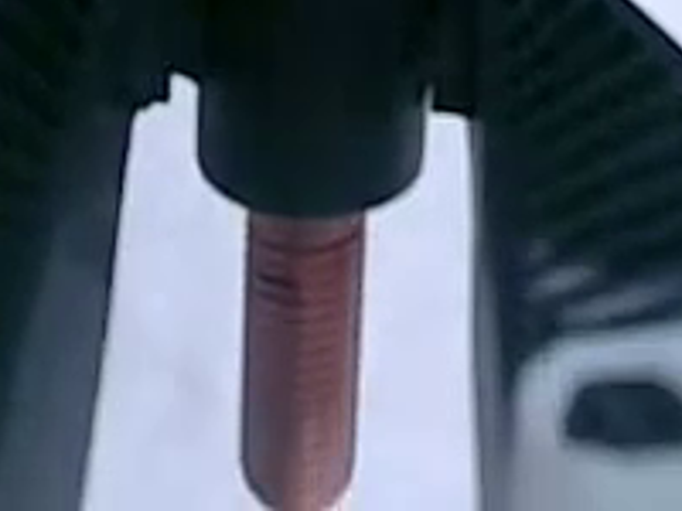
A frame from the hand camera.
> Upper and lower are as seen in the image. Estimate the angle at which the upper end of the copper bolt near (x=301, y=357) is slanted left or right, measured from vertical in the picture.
0°
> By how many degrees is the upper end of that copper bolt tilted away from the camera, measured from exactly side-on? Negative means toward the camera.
-43
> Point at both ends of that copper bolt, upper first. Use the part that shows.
(x=300, y=215) and (x=302, y=509)
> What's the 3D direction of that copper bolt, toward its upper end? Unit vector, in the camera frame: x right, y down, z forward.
[0.00, -0.77, -0.64]
